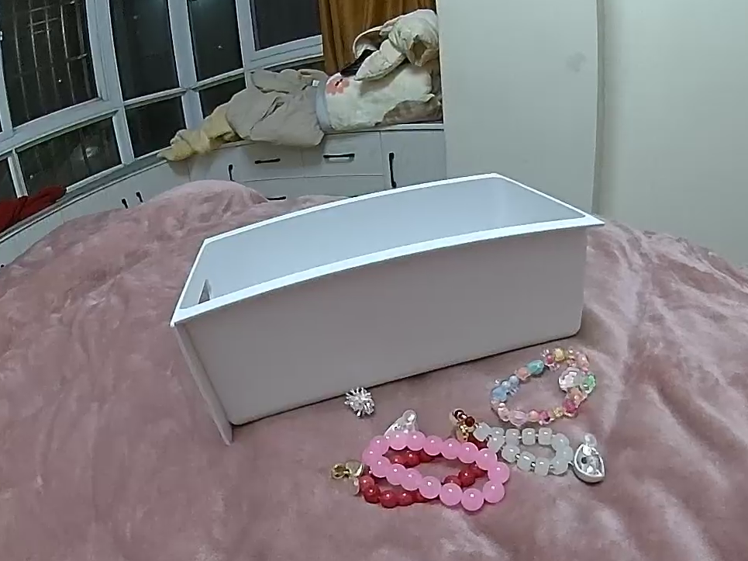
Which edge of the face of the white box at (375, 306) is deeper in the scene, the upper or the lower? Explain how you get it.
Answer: Normal (right, down, forward): [0.22, 0.45, -0.87]
Result: lower
